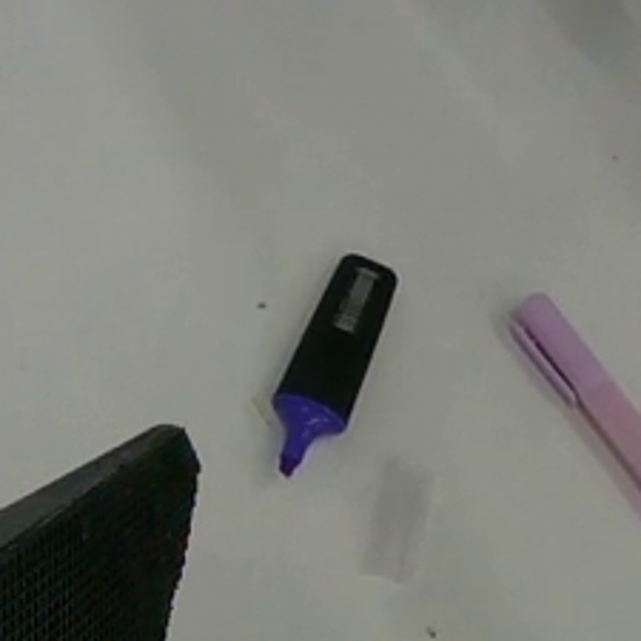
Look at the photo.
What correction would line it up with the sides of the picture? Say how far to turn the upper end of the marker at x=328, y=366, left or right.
turn it 24 deg left
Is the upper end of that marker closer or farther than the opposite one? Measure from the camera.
farther
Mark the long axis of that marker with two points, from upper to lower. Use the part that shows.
x=375, y=262 and x=280, y=473
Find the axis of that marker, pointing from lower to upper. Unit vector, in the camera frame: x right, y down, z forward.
x=0.34, y=-0.74, z=0.58
